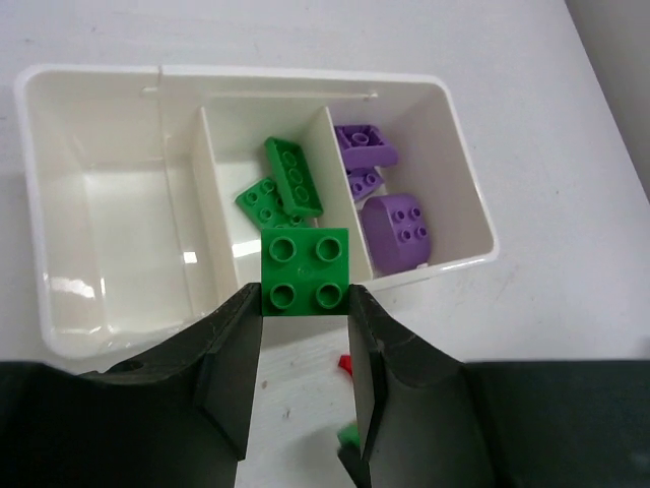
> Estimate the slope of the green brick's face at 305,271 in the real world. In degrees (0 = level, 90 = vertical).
26°
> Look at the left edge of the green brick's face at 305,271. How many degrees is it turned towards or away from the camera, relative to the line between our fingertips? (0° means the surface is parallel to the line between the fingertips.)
0°
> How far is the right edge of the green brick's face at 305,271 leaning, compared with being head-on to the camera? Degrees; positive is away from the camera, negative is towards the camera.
-3
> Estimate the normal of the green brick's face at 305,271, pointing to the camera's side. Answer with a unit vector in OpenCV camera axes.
[0.00, -0.07, -1.00]
